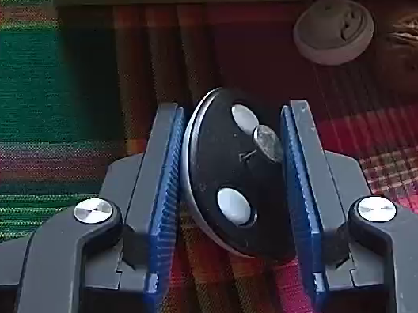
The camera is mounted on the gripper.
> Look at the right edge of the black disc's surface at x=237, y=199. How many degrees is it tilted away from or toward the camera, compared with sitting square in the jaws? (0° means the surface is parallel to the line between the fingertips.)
25 degrees away from the camera.
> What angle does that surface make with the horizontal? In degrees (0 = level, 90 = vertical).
16 degrees.
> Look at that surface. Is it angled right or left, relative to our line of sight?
Right.
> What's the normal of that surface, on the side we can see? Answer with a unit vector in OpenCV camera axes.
x=0.40, y=-0.13, z=-0.91
